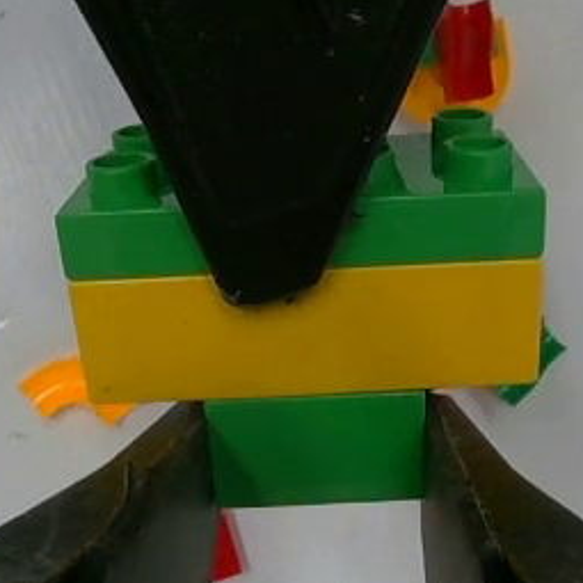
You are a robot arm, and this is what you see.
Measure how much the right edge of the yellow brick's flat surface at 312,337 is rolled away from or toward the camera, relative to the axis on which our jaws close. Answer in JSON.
{"direction": "away", "degrees": 3}
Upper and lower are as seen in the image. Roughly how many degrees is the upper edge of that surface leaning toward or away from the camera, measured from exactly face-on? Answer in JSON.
{"direction": "toward", "degrees": 28}
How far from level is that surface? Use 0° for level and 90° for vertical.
25°
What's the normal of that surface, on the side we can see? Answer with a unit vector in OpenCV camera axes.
(-0.01, 0.43, -0.90)
